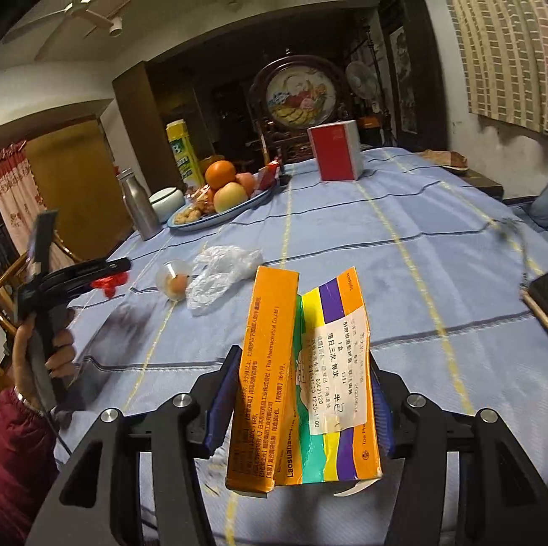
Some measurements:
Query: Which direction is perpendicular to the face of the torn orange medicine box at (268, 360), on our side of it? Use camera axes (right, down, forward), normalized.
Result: (-0.02, -0.54, -0.84)
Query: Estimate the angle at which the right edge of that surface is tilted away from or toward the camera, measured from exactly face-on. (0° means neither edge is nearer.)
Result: Toward by 3°
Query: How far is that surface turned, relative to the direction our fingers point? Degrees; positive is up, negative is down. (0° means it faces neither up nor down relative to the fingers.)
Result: 45
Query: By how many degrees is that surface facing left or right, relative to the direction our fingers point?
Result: Right by 6°
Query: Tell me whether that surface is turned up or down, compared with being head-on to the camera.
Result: Up
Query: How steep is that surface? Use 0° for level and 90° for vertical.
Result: 28°
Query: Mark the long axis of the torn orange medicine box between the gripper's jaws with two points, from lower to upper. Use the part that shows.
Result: (255, 493) and (276, 268)
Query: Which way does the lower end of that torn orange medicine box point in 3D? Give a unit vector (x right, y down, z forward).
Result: (-0.11, 0.83, -0.54)
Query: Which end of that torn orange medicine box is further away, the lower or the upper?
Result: Upper
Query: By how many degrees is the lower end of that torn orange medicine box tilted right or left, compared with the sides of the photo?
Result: Left by 5°
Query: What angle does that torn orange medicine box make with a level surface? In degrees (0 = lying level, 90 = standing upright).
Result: 20°
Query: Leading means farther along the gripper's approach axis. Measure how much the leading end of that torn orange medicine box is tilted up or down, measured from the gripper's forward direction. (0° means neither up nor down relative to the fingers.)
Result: Up by 45°
